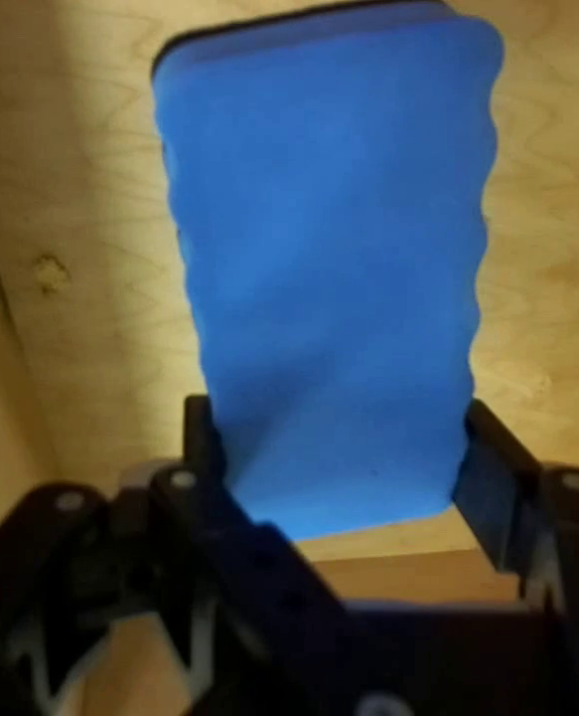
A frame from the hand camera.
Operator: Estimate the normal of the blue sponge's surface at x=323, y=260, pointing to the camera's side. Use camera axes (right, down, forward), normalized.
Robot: [0.20, 0.46, -0.86]
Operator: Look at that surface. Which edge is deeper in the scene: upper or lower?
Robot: Lower.
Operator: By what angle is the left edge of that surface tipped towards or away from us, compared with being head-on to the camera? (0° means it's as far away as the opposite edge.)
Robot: Towards by 15°.
